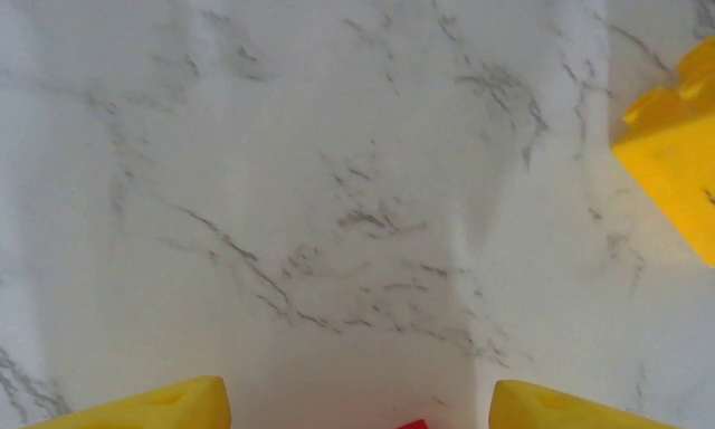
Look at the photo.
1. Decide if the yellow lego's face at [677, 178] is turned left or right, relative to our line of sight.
left
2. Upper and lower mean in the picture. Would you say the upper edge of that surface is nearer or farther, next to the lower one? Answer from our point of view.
nearer
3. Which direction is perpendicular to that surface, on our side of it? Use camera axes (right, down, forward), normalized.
x=-0.73, y=0.68, z=-0.08
